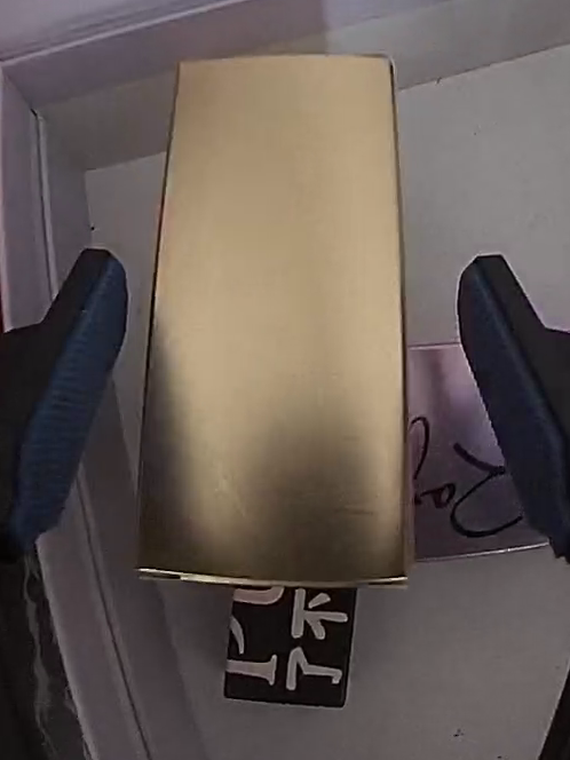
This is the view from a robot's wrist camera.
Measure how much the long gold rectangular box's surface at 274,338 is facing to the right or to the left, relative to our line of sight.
4 degrees to the left
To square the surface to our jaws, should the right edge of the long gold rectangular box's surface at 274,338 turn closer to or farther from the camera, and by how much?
Turn it 4 degrees farther from the camera
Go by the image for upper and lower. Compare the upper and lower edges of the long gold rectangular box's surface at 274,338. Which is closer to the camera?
The lower edge
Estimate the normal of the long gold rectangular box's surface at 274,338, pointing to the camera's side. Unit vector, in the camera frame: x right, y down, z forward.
(-0.05, -0.14, -0.99)
